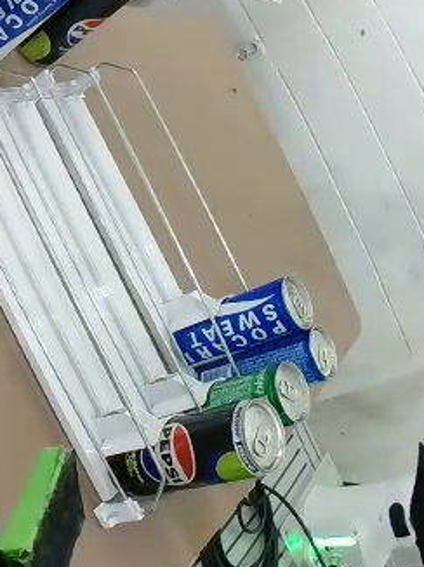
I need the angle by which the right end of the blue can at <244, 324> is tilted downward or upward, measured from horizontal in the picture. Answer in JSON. {"direction": "up", "degrees": 22}
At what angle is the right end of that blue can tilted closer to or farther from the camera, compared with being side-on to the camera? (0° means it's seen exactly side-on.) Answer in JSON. {"direction": "closer", "degrees": 29}
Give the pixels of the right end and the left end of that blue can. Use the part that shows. <309, 297> and <179, 351>
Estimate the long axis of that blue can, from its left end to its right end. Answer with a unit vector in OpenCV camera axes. [0.78, -0.36, -0.50]
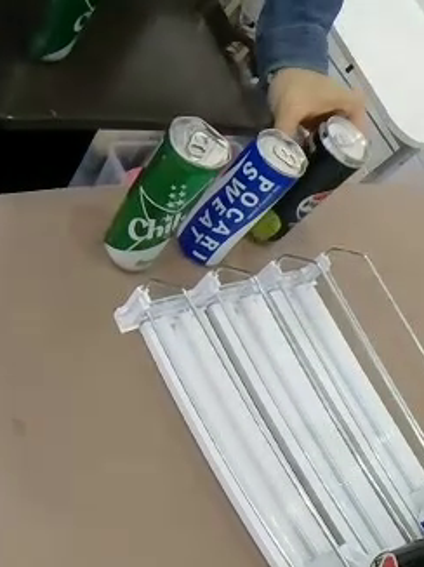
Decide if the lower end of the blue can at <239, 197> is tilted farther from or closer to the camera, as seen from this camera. farther
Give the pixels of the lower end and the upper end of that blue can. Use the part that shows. <188, 257> and <292, 139>
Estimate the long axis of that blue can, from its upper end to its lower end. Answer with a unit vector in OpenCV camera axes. [-0.51, 0.56, 0.65]
